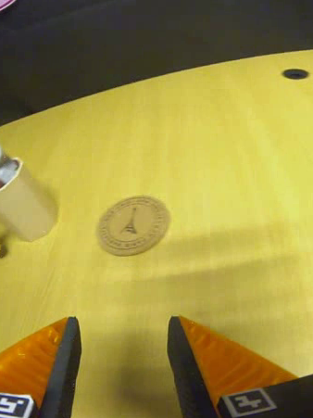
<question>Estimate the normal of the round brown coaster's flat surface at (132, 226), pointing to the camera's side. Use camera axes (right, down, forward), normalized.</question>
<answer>[-0.30, -0.64, -0.70]</answer>
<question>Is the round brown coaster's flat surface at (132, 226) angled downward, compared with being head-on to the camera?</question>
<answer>no</answer>
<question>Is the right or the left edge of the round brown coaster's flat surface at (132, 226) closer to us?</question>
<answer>the right edge</answer>
